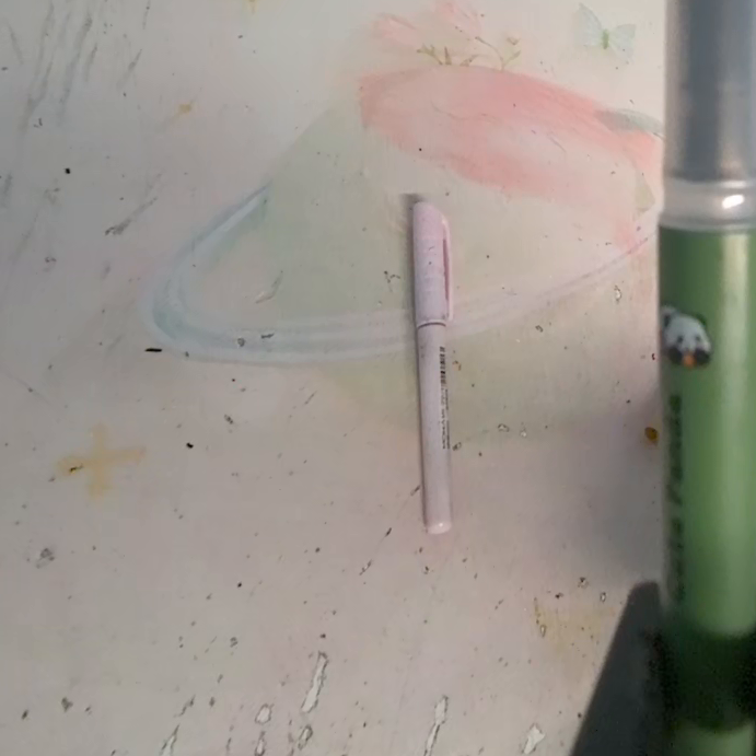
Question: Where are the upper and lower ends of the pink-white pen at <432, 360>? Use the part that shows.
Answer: <430, 199> and <436, 533>

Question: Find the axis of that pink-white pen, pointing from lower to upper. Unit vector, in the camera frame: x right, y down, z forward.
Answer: x=-0.04, y=-0.97, z=0.25

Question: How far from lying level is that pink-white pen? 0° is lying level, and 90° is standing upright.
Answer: 2°

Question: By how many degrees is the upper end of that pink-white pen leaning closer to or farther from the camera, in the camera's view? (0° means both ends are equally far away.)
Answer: 16° farther

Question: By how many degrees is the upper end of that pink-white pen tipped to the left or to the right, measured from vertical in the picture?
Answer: 1° left

